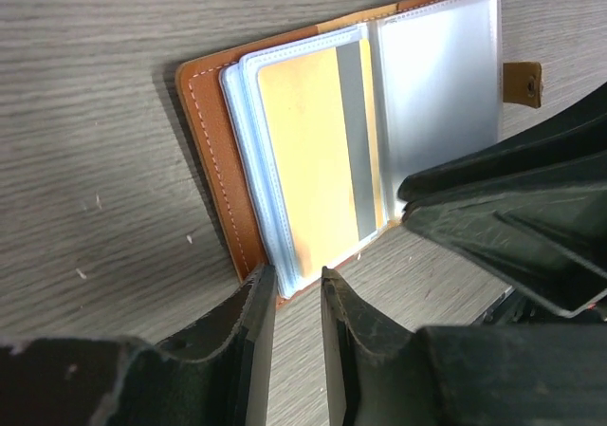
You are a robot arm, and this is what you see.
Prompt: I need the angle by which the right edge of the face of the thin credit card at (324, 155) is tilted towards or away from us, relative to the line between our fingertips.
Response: Away by 38 degrees

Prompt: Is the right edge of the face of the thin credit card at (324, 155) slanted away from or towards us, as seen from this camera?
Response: Away

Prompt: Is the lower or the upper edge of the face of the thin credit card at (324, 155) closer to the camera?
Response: Upper

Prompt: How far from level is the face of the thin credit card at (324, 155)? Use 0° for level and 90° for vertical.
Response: 1 degree

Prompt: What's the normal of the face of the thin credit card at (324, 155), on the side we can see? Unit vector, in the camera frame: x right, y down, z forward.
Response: (0.62, 0.26, -0.74)

